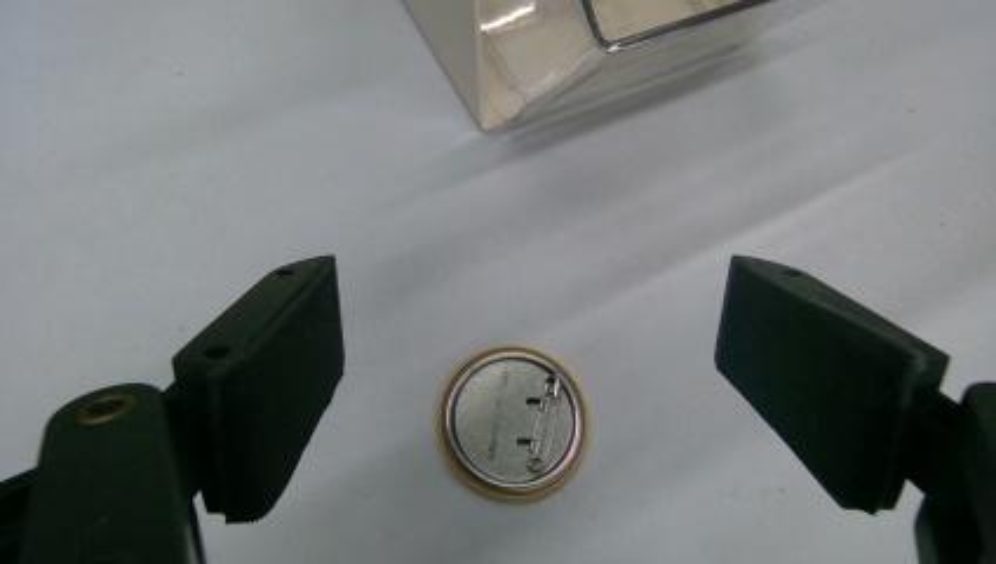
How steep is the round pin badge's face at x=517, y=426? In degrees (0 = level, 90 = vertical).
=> 1 degree
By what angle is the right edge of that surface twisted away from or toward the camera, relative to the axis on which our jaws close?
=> away by 4 degrees
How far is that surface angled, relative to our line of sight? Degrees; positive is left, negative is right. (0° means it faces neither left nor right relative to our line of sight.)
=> -6
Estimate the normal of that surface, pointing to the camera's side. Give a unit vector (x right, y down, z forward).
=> [0.07, -0.39, -0.92]
